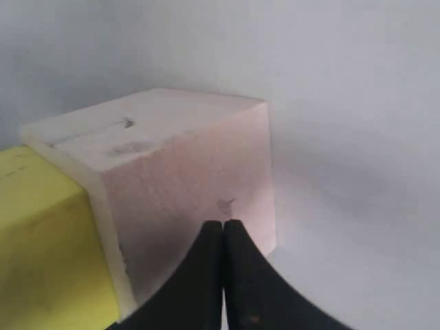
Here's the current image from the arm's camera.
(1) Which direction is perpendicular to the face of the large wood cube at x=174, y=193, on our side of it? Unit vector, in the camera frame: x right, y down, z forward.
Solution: [0.70, 0.24, -0.67]
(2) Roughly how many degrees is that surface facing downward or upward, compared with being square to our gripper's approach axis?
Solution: Up by 4°.
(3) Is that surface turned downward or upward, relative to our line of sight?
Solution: Down.
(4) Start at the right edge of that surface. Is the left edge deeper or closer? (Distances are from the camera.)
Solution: Closer.
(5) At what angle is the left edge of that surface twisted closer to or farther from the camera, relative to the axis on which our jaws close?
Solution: Closer by 43°.
